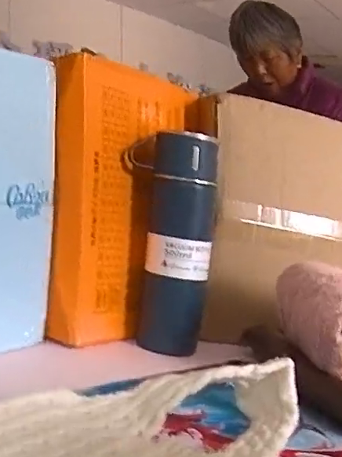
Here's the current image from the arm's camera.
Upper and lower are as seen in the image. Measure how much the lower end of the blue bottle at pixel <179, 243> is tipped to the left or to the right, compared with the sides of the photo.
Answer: left by 8 degrees
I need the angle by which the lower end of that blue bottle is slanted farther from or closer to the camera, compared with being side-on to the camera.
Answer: farther by 5 degrees
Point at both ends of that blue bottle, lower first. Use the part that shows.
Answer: <160, 353> and <192, 132>
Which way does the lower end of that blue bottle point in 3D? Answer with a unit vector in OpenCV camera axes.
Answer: x=-0.16, y=0.98, z=0.06
